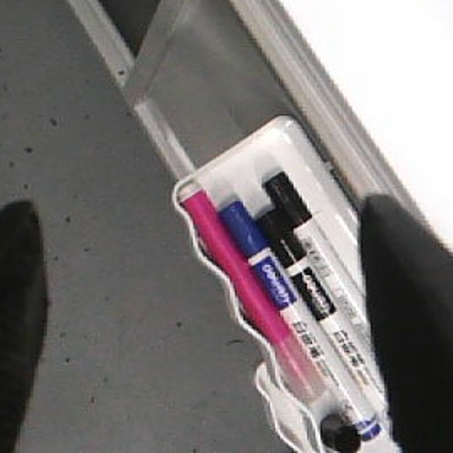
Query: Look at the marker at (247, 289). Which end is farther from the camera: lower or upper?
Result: The lower end
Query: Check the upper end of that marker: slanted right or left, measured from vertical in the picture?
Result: Left
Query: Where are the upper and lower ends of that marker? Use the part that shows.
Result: (183, 189) and (317, 398)
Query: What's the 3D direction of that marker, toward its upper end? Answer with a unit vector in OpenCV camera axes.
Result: x=-0.55, y=-0.83, z=-0.07
